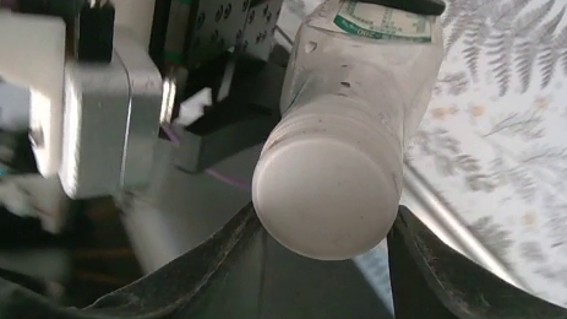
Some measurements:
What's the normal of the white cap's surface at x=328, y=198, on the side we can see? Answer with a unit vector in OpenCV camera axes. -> [-0.19, 0.40, -0.90]
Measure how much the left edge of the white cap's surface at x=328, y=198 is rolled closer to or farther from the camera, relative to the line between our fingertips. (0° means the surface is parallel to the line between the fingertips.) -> 5 degrees farther
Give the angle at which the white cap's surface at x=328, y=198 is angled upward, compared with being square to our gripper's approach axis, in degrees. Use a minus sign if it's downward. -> 27
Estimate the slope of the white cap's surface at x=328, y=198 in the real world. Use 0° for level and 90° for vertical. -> 46 degrees
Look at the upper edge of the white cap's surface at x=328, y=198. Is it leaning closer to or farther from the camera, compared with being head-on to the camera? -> closer
